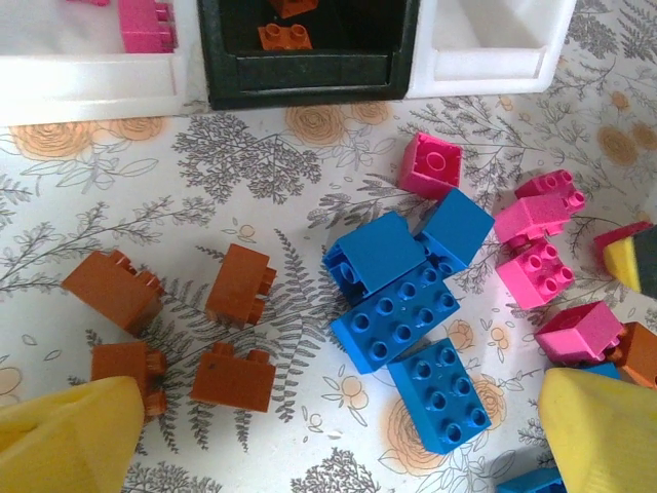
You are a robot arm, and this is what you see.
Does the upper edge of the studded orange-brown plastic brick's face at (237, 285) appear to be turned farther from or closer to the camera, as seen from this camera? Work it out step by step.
Normal (right, down, forward): [0.24, -0.35, -0.90]
Result: Farther from the camera.
